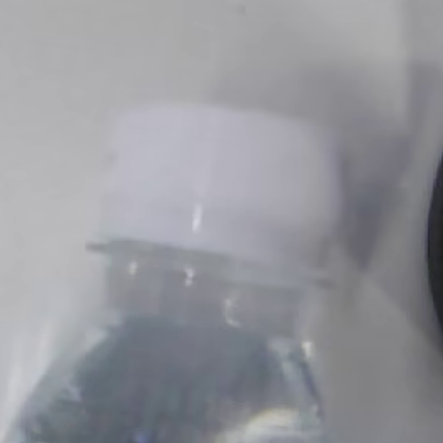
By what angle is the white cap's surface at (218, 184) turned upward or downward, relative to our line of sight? up by 8°
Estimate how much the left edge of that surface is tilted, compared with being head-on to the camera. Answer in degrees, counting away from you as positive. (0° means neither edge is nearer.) 0
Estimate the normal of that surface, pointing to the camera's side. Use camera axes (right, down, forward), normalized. x=0.00, y=-0.10, z=-1.00
